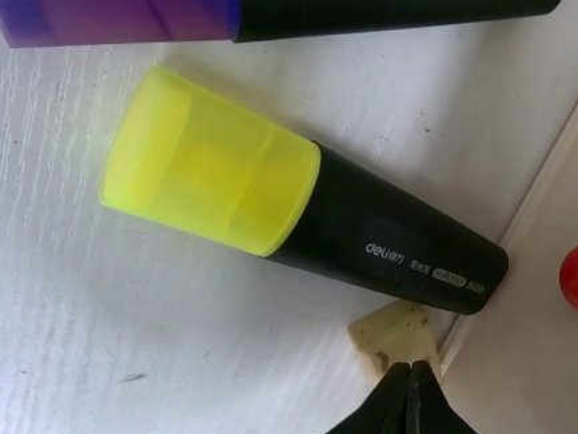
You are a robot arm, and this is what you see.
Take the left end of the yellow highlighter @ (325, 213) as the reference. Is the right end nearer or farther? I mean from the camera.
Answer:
Farther
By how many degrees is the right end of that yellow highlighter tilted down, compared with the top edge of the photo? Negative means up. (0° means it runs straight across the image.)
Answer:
23
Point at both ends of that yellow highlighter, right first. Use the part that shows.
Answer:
(499, 287) and (120, 126)
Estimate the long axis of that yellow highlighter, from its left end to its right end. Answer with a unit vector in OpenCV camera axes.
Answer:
[0.82, 0.32, 0.47]
